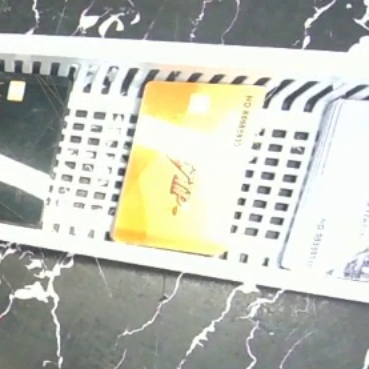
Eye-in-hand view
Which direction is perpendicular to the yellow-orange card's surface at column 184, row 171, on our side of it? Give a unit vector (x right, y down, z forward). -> x=0.20, y=-0.06, z=-0.98
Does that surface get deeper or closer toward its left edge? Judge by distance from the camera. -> closer
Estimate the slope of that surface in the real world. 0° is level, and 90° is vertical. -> 3 deg
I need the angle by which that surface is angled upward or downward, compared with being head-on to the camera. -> up by 5 deg
